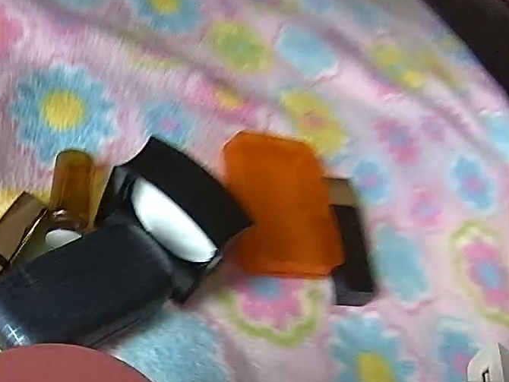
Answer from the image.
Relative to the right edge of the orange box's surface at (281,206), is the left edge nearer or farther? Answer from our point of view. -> nearer
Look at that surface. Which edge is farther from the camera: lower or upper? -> the upper edge
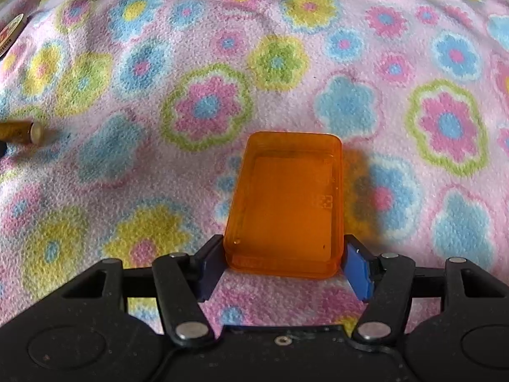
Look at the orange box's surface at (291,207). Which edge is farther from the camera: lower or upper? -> the upper edge
